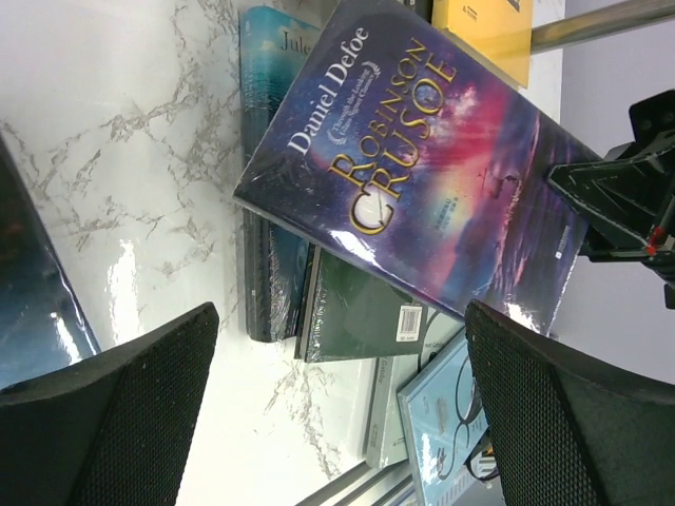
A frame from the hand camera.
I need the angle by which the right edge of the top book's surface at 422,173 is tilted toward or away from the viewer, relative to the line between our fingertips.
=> 20 deg away from the viewer
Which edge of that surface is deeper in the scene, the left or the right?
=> the right edge
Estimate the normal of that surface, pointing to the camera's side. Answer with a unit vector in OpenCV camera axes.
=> (0.32, -0.05, -0.95)
